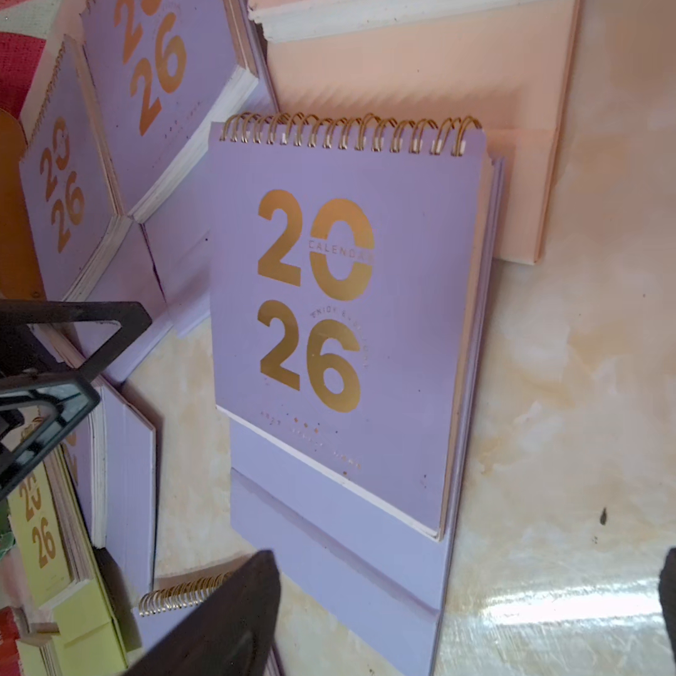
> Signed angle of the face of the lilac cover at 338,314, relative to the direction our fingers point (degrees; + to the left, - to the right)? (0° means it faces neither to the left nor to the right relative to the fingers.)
31
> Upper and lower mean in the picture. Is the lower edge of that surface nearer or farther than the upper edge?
farther
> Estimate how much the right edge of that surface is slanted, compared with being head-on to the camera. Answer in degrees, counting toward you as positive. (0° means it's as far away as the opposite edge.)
47
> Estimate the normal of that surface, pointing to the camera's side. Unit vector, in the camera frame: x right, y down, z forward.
[-0.72, 0.14, -0.68]
